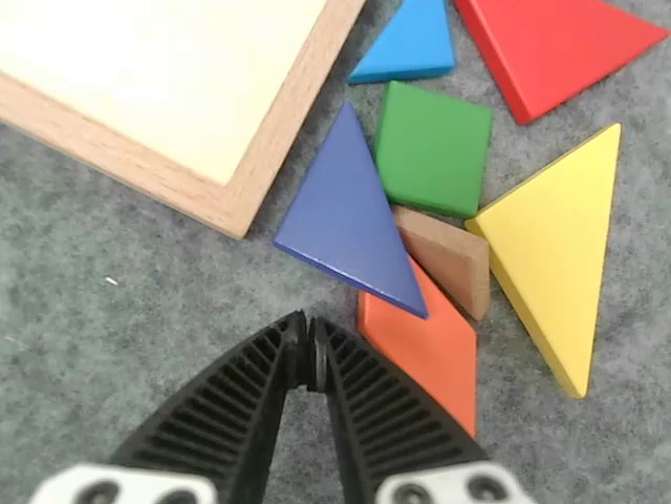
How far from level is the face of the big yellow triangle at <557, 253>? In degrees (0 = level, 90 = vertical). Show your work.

Normal (right, down, forward): (0.25, -0.08, -0.97)
Up: (0.24, -0.03, -0.97)
Result: 3 deg.

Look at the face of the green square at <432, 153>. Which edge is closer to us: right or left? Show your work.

Normal (right, down, forward): (0.19, -0.08, -0.98)
Result: Left.

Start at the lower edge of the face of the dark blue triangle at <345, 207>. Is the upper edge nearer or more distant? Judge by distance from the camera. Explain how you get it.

Normal (right, down, forward): (-0.04, -0.12, -0.99)
Result: More distant.

